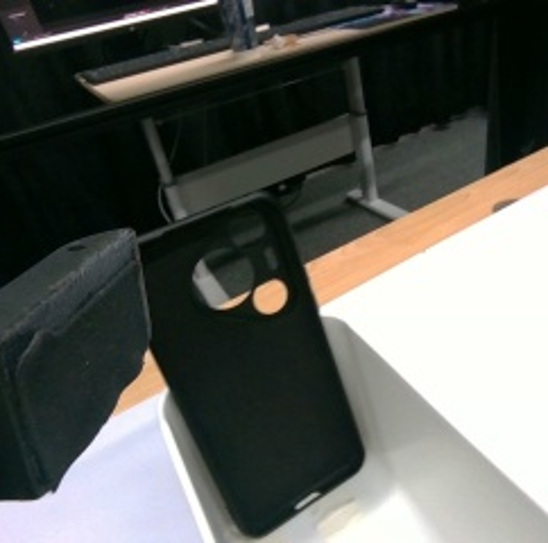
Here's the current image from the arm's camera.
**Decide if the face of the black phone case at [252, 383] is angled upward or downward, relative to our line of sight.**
downward

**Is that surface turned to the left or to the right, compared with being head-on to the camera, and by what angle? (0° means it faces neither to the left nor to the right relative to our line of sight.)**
to the right by 20°

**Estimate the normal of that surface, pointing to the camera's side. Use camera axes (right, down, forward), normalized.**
(0.35, 0.16, -0.92)

